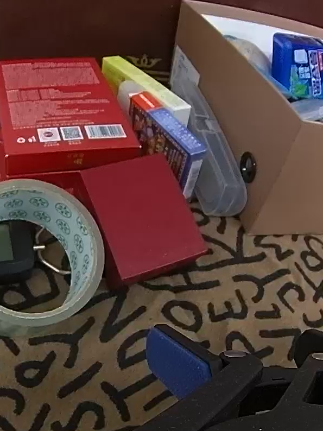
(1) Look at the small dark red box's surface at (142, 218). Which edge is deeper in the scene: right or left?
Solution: The right edge.
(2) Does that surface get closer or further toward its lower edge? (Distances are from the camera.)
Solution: Closer.
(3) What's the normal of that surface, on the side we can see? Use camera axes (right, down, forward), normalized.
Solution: x=0.34, y=-0.39, z=-0.86
